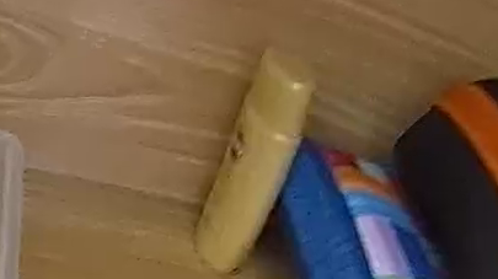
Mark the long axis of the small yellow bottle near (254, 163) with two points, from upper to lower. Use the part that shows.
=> (292, 56) and (210, 268)
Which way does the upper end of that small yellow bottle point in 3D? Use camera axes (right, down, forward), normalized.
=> [0.35, -0.84, -0.42]
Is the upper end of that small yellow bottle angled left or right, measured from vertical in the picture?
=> Right.
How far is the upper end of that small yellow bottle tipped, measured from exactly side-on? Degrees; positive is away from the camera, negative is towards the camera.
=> -27
